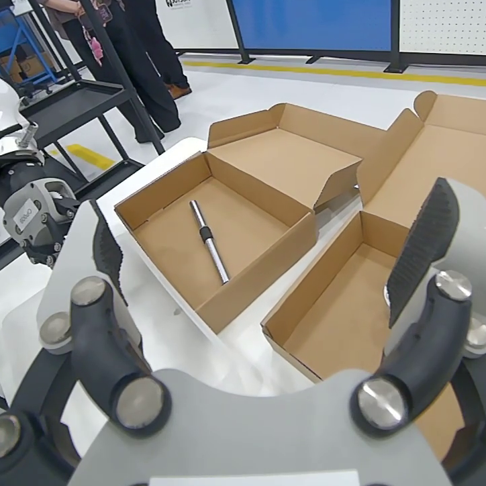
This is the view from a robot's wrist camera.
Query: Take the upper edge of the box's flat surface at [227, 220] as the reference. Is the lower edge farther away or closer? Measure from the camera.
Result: Closer
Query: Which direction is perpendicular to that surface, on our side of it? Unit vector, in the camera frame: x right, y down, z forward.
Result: x=-0.28, y=-0.60, z=-0.75
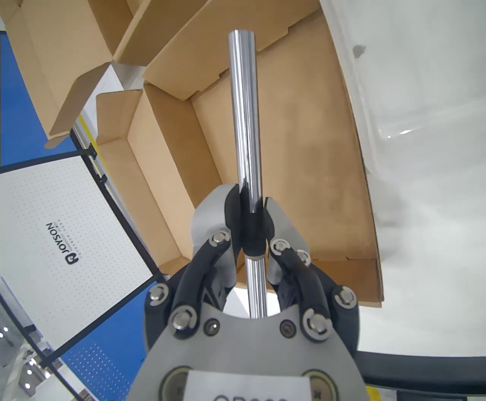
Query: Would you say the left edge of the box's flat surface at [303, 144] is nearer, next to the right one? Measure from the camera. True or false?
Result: False
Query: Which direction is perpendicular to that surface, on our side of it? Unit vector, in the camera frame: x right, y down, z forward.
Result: x=-0.47, y=0.37, z=-0.80
